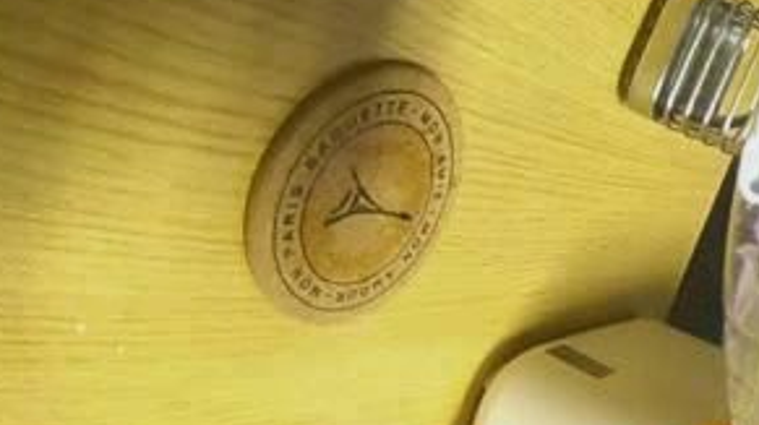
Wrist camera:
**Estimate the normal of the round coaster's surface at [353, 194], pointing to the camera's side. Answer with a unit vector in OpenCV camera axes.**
(0.68, 0.37, -0.63)

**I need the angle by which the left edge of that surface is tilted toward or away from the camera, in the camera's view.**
Toward by 45°.

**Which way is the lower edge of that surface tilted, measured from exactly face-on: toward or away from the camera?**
Away.

